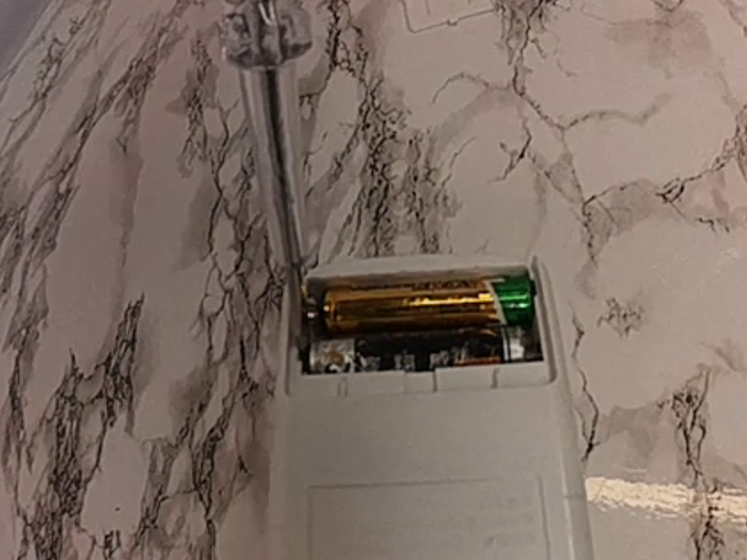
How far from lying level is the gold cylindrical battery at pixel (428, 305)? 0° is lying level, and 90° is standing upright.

16°

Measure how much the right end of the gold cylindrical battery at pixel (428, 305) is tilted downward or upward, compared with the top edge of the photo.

up by 3°

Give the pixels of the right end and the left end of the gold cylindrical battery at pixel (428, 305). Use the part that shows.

(534, 300) and (322, 311)

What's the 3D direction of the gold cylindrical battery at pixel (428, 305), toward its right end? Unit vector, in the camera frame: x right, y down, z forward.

(1.00, -0.05, -0.06)

